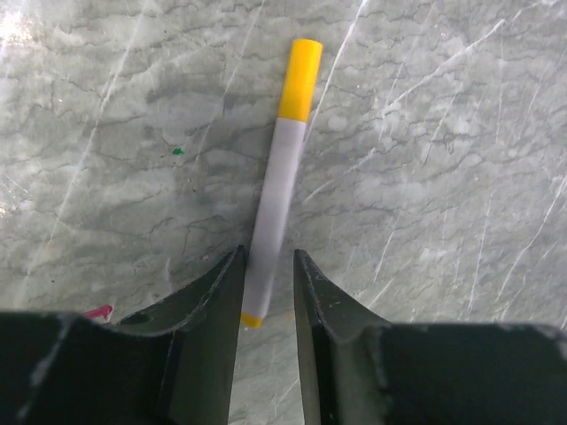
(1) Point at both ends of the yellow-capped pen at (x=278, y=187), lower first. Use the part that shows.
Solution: (x=249, y=326) and (x=308, y=39)
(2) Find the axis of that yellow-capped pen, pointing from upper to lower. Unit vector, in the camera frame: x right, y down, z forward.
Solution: [-0.20, 0.96, 0.20]
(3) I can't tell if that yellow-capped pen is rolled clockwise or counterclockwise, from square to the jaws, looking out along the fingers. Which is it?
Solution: Clockwise.
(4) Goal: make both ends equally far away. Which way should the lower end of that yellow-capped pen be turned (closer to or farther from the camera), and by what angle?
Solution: Turn it closer to the camera by 9 deg.
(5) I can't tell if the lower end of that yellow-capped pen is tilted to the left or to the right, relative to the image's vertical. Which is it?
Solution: To the left.
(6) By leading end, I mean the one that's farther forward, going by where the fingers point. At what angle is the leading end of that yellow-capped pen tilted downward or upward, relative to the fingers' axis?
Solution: Upward by 52 deg.
